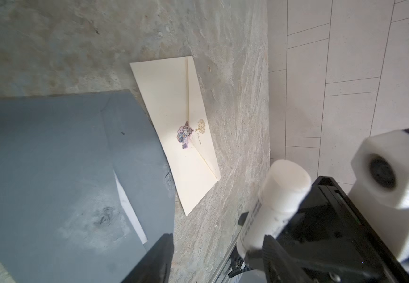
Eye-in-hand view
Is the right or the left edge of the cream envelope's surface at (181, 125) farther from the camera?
the right edge
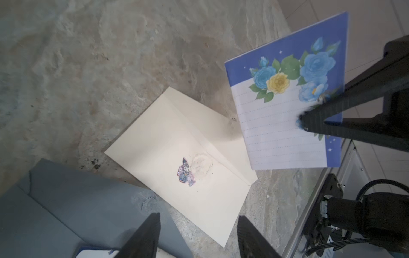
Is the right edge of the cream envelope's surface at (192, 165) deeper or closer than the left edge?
deeper
